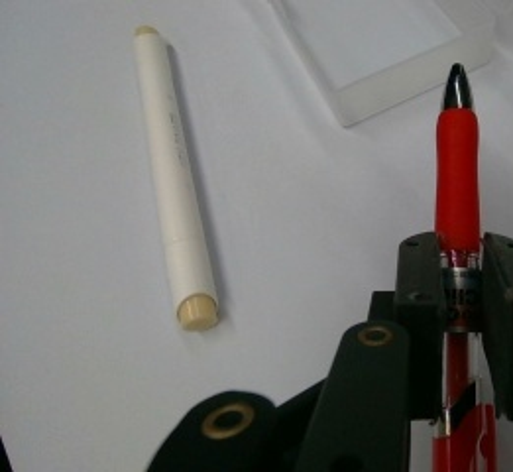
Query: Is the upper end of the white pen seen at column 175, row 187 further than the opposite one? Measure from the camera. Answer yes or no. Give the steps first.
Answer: Ends: upper column 147, row 27; lower column 201, row 331
Axis, lower to upper (right, down, forward): (-0.21, -0.82, 0.54)
Result: Yes.
